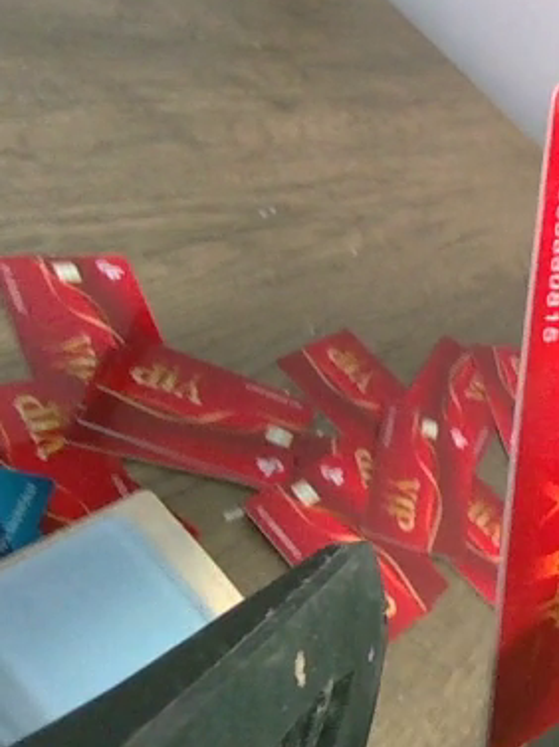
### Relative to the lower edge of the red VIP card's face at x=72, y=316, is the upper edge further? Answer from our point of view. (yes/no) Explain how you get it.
Normal (right, down, forward): x=0.32, y=-0.62, z=-0.72
Result: yes

